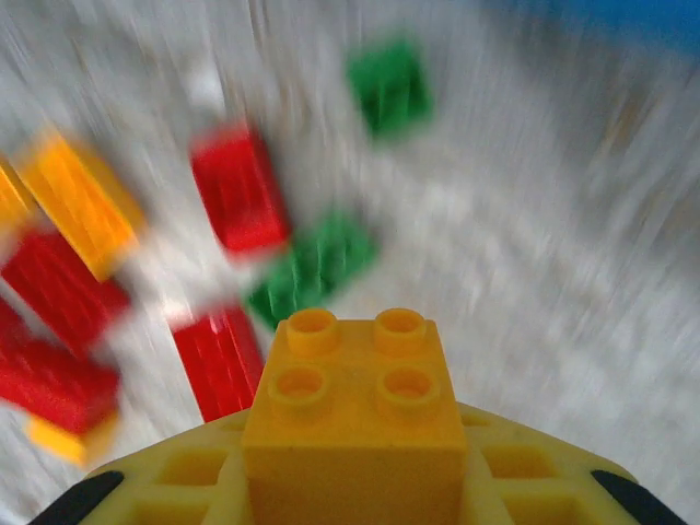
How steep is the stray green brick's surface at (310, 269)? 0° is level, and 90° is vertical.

4°.

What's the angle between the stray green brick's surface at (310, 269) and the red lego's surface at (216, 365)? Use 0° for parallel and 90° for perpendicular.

6°.

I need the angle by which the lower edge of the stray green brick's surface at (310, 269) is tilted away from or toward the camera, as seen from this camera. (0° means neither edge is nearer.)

Away from the camera by 6°.

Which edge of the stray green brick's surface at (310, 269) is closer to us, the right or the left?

The right edge.

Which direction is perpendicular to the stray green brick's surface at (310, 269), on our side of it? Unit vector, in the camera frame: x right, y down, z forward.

[-0.16, 0.08, -0.98]

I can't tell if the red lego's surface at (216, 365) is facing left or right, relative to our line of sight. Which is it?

Left.

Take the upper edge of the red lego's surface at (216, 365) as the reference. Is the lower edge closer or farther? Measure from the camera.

Farther.

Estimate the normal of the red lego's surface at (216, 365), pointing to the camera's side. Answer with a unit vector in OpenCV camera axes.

[-0.07, 0.15, -0.99]

